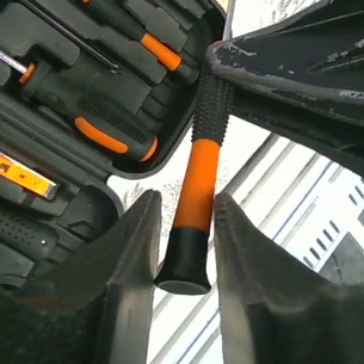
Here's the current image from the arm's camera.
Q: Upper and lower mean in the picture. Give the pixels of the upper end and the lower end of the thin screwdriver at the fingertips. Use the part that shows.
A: [218, 65] and [181, 294]
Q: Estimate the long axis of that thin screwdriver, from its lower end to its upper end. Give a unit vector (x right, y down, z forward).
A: [0.16, -0.88, 0.44]
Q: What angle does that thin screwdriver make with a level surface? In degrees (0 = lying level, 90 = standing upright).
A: 29 deg.
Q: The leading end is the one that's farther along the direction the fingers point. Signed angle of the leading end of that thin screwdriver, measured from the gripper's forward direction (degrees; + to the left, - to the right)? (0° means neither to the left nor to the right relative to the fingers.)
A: -8
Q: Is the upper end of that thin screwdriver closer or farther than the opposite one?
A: Farther.
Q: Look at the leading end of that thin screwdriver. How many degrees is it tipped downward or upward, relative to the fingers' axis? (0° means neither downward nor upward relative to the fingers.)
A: Up by 8 deg.
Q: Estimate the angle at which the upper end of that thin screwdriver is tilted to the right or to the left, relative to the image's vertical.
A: Right by 9 deg.
